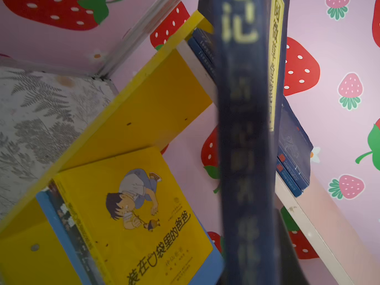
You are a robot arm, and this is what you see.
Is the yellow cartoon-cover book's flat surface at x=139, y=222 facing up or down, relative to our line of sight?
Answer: up
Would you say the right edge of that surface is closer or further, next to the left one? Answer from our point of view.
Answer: further
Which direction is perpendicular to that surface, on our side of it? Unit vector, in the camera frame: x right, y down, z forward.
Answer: (0.58, -0.54, -0.60)
